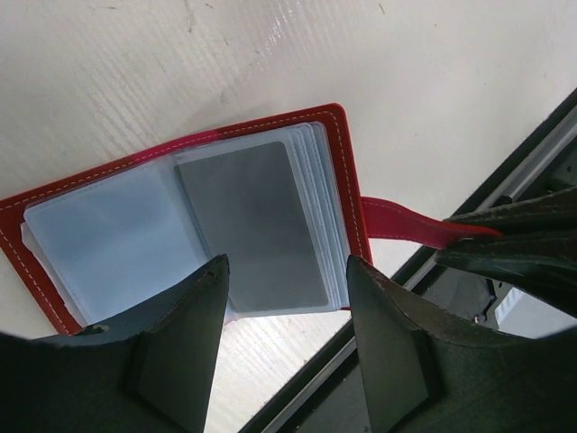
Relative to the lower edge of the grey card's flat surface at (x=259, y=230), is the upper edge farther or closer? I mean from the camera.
closer
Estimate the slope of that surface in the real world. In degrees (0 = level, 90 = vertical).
45°
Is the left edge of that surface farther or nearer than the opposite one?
farther
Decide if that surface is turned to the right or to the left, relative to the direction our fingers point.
to the left
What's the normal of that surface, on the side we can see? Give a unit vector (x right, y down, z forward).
x=-0.22, y=0.41, z=-0.88
